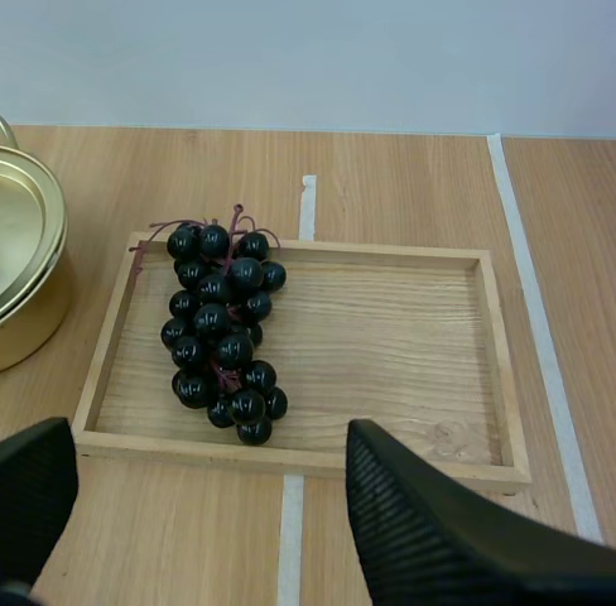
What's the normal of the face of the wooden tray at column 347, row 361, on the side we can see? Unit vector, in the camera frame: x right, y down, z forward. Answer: (0.04, -0.52, -0.85)
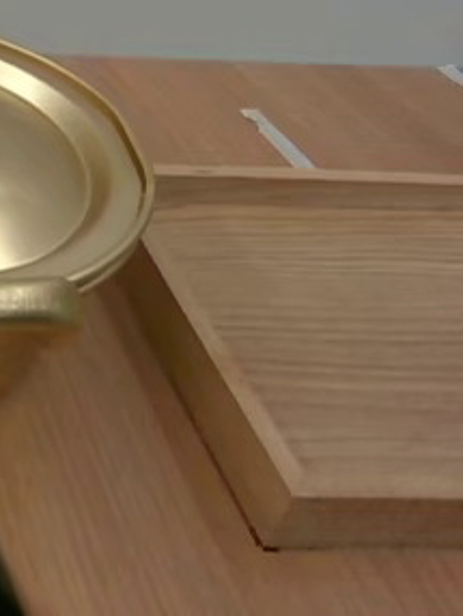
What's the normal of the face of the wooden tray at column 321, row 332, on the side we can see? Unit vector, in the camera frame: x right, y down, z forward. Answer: (0.35, -0.72, -0.60)
